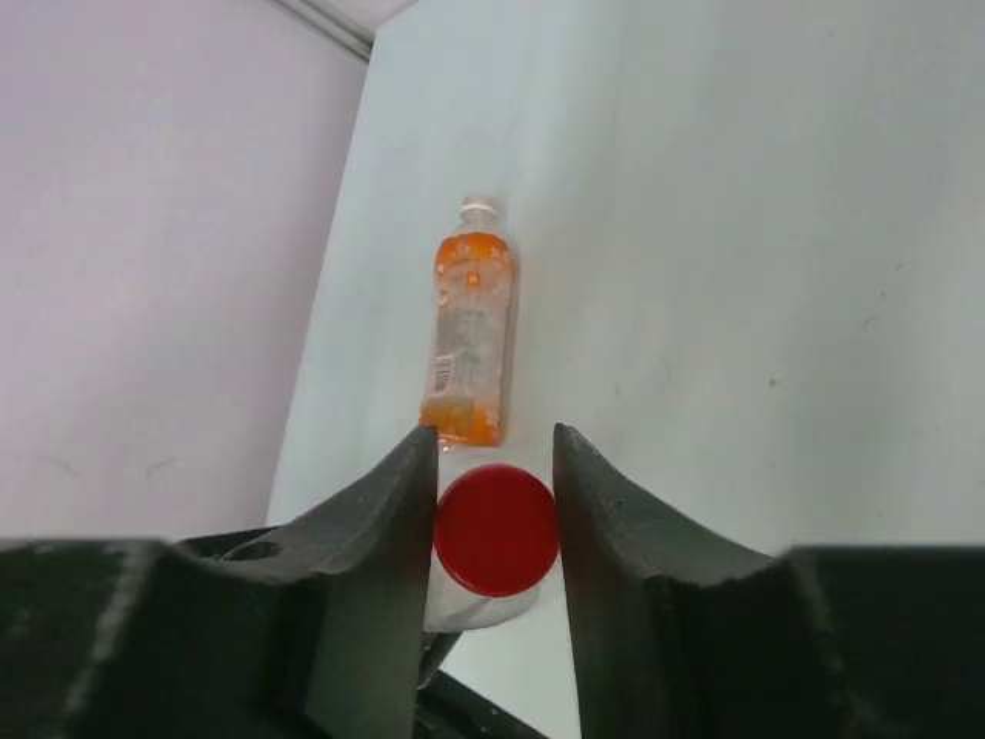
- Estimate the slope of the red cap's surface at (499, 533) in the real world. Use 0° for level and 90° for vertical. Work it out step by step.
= Normal (right, down, forward): (0.04, -0.21, -0.98)
Up: (-0.71, -0.21, -0.68)
Result: 48°.
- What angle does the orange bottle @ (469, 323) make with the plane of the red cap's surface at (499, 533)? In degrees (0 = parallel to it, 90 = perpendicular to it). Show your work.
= Ends: upper (481, 195); lower (457, 448)
Axis, lower to upper (right, down, forward): (0.08, -0.97, 0.23)
Other normal: (0.04, -0.21, -0.98)
Result: 1°.
